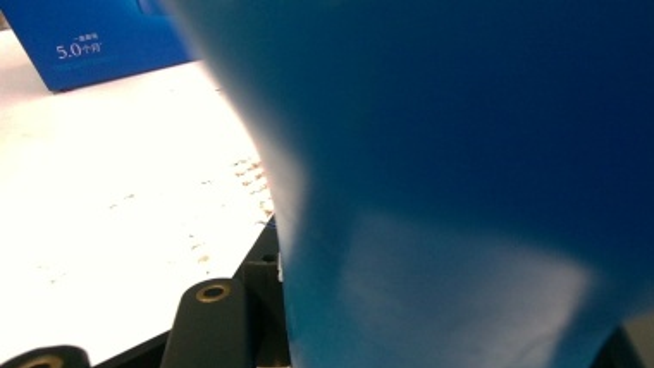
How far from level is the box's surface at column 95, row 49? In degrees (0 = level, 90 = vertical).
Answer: 90°
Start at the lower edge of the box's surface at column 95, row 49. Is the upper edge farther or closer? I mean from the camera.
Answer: Closer
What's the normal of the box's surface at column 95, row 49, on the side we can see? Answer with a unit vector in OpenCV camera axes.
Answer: [0.55, 0.50, -0.67]
